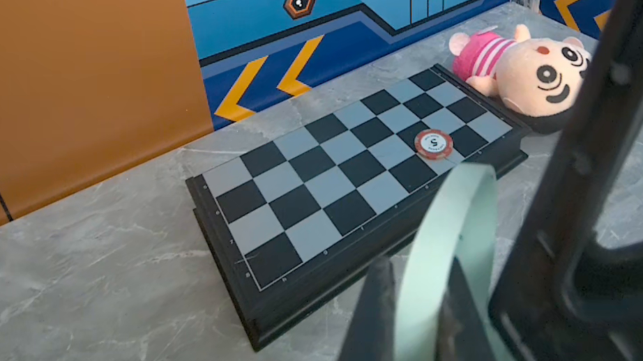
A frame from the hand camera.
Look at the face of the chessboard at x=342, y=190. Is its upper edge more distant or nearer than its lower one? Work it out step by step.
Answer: Normal (right, down, forward): x=-0.10, y=-0.71, z=-0.70
Result: more distant
